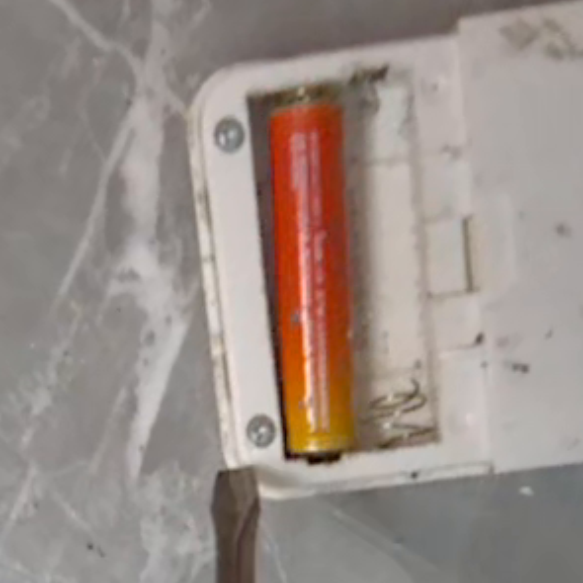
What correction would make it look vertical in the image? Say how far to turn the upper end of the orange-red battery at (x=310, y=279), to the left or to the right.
Turn it right by 3°.

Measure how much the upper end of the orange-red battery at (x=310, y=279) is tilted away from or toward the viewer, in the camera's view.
Away by 6°.

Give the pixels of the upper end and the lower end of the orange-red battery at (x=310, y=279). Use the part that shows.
(x=300, y=88) and (x=319, y=458)

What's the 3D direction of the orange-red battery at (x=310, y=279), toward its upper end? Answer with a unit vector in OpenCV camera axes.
(-0.06, -0.99, 0.10)

